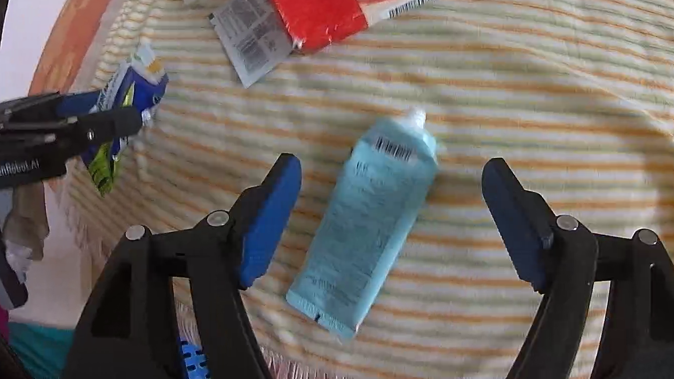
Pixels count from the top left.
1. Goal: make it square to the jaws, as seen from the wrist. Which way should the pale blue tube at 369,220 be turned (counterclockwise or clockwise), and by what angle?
turn it counterclockwise by 26°
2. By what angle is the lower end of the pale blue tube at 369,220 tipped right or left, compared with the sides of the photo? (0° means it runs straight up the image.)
left by 25°
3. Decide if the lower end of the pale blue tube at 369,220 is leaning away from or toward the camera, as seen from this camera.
away from the camera
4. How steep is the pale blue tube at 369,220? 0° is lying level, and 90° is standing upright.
8°
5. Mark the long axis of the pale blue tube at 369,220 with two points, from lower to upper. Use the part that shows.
317,326 and 418,110
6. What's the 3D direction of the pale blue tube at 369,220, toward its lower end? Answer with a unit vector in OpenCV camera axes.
x=-0.40, y=0.89, z=0.22
